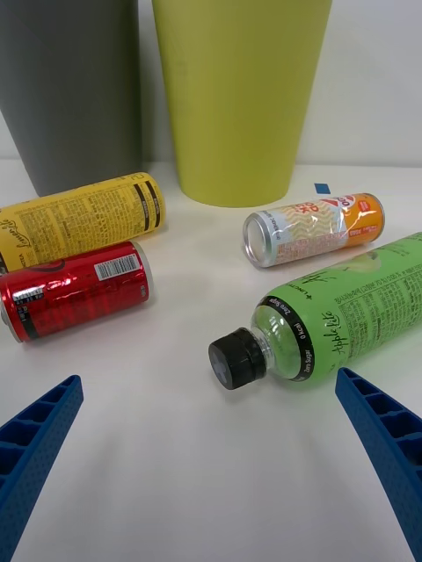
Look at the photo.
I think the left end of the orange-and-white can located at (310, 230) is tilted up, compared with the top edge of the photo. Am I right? No.
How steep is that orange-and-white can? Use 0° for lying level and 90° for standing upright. 3 degrees.
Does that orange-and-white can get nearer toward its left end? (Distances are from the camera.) Yes.
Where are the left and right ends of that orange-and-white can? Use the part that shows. (244, 247) and (383, 211)
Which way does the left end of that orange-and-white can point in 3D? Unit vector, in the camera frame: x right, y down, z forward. x=-0.93, y=0.26, z=-0.25
